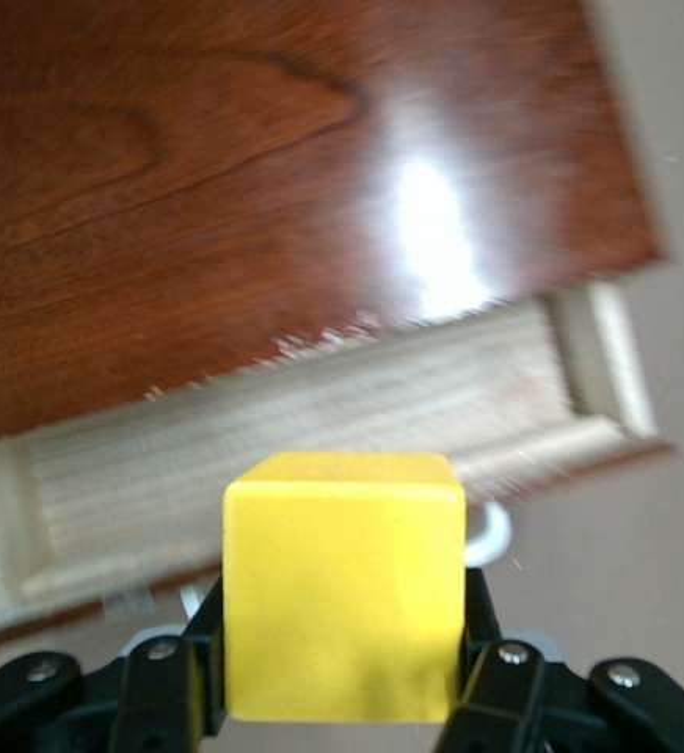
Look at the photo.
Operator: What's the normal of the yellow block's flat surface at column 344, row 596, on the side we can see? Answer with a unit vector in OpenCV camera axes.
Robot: x=-0.05, y=-0.02, z=-1.00
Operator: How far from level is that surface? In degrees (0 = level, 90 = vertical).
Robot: 4°
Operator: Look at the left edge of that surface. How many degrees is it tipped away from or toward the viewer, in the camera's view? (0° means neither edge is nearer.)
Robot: 3° away
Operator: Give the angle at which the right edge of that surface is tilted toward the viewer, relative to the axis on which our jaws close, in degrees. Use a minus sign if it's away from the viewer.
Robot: -2
